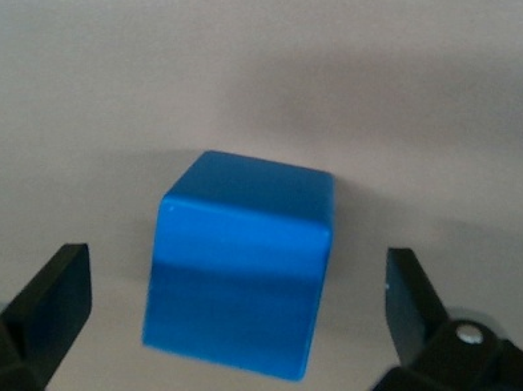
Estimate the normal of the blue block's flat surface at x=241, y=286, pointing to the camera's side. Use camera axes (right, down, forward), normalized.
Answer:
[-0.13, 0.32, -0.94]
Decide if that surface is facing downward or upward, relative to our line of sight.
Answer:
downward
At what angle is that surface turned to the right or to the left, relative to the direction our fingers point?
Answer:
to the left by 6°
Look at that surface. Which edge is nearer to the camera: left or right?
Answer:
the right edge
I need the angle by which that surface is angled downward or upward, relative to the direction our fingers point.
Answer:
upward by 1°
